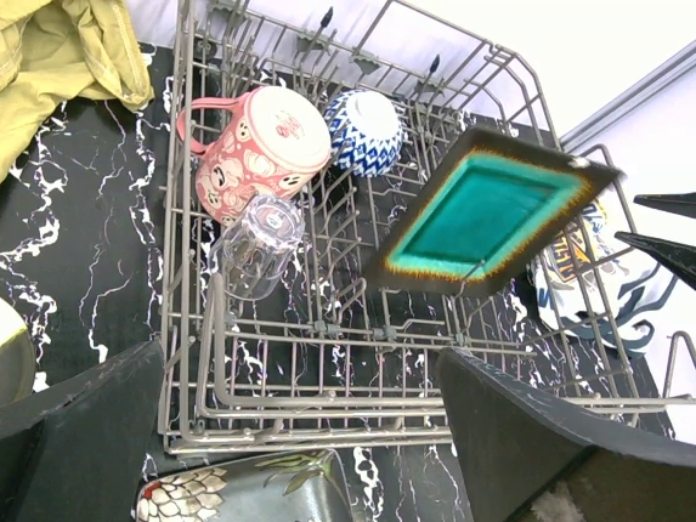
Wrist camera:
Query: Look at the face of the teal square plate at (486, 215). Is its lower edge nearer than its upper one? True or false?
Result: False
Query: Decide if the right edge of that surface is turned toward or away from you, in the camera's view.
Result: Away
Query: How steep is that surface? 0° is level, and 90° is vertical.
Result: 76°
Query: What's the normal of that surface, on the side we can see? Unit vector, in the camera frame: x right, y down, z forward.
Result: [0.11, 0.76, -0.64]
